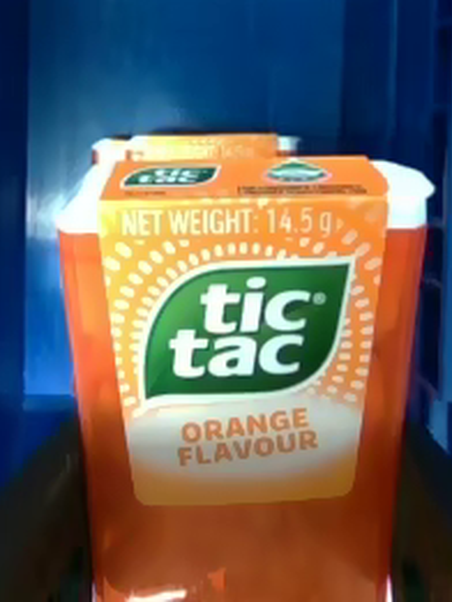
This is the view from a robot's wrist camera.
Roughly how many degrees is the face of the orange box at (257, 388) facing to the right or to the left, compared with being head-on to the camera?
to the right by 5°
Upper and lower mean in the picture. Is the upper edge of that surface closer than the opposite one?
yes
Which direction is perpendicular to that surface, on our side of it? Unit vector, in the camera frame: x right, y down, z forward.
(0.05, 0.33, -0.94)
